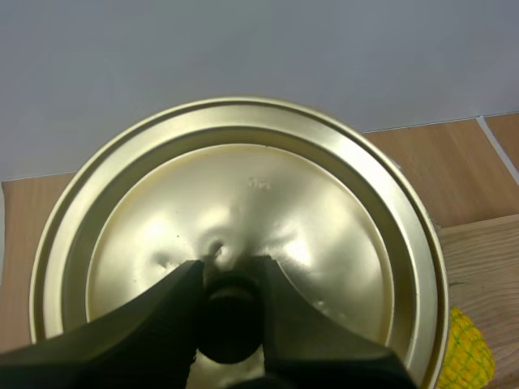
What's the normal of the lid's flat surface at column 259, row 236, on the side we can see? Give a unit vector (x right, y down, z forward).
[-0.03, -0.08, -1.00]
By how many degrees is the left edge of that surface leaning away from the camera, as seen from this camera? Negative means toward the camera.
2
